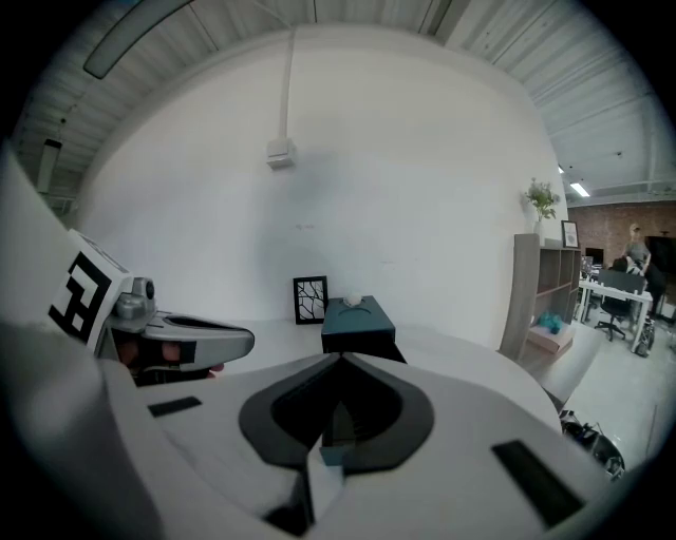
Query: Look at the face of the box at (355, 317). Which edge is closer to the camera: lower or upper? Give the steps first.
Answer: Normal (right, down, forward): (-0.07, -0.99, -0.12)
Result: lower
